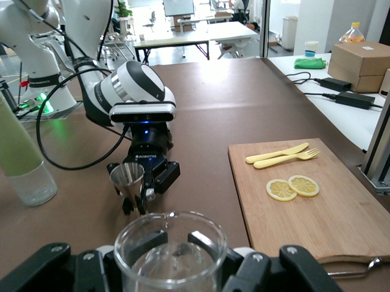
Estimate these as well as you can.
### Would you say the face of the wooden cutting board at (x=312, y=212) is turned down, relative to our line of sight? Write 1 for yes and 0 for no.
0

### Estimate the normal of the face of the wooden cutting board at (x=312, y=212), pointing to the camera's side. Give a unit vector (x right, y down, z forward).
x=-0.08, y=-0.84, z=-0.53

